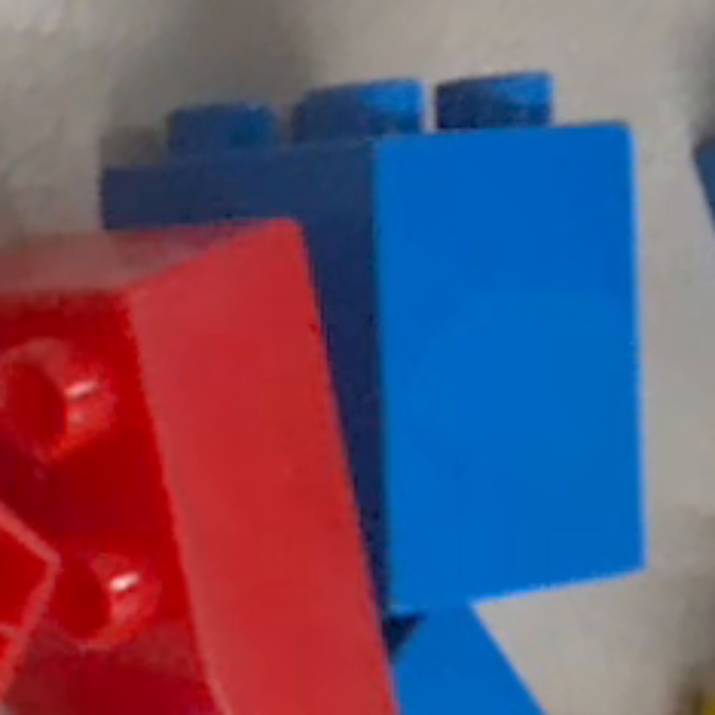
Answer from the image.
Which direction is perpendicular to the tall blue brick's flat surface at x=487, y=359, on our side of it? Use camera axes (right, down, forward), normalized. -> [0.73, 0.02, -0.68]
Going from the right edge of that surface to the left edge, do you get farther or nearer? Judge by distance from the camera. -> Nearer
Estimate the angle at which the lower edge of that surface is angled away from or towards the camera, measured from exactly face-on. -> Away from the camera by 2 deg
